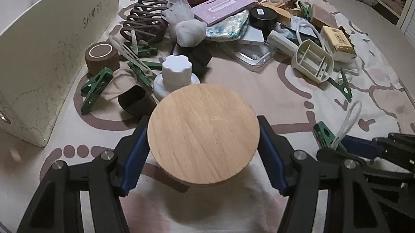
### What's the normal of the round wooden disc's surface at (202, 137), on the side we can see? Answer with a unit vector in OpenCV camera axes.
x=0.01, y=-0.51, z=-0.86

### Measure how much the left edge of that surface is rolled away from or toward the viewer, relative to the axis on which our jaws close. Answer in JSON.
{"direction": "away", "degrees": 2}

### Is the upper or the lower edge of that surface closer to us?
lower

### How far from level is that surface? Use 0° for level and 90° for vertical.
7°

